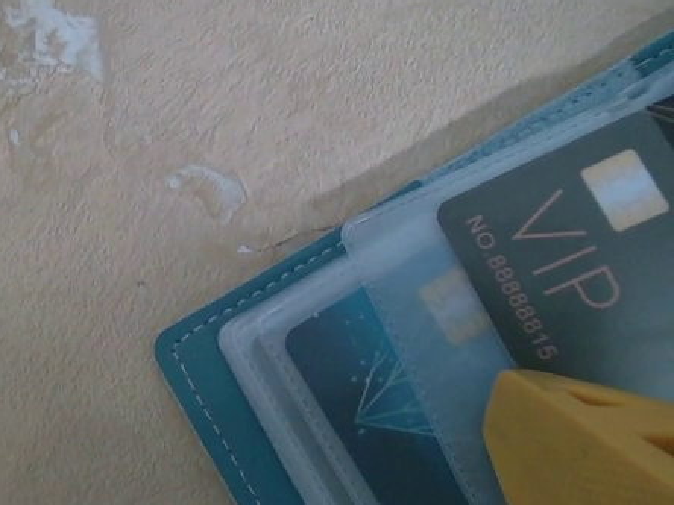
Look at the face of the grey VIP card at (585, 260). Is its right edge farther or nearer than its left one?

farther

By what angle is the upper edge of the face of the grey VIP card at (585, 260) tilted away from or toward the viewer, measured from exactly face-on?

1 deg away

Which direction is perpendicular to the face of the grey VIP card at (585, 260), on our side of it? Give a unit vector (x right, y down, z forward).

x=0.08, y=-0.01, z=-1.00

